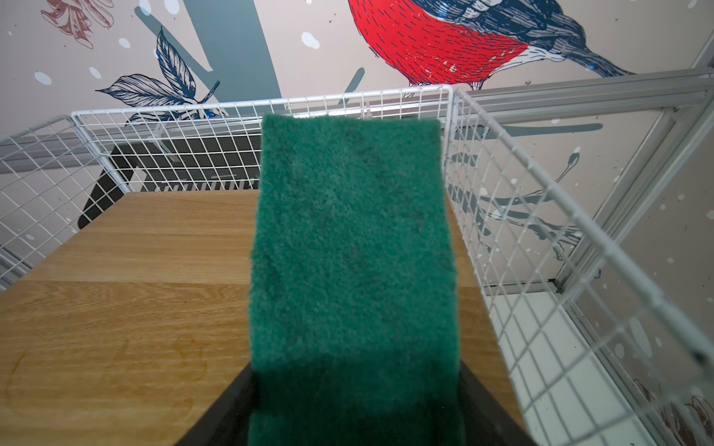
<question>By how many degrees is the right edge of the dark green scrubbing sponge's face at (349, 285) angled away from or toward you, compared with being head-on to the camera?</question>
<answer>Away from me by 2 degrees.</answer>
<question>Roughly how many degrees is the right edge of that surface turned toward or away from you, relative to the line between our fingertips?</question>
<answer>Away from me by 3 degrees.</answer>
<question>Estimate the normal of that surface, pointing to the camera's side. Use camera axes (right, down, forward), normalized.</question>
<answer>[0.06, -0.17, -0.98]</answer>
